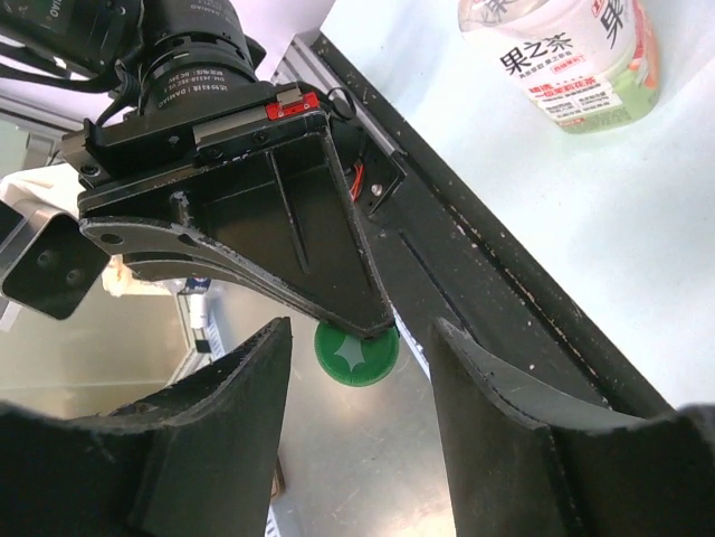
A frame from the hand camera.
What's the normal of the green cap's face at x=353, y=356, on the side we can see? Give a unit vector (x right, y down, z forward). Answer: x=-0.06, y=-0.34, z=-0.94
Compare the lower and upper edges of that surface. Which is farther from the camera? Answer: Upper
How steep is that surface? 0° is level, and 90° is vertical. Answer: 42°
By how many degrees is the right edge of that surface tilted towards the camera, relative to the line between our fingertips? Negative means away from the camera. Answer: 3
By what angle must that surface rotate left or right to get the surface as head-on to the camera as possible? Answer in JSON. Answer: {"turn": "right", "degrees": 4}
